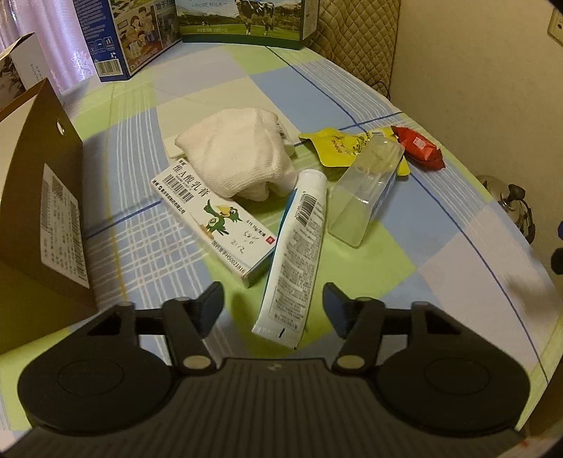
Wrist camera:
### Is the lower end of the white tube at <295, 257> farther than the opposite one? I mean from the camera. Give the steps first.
Ends: lower <275, 344>; upper <314, 170>
Axis, upper to lower (right, down, forward): x=-0.22, y=0.85, z=-0.48
Result: No

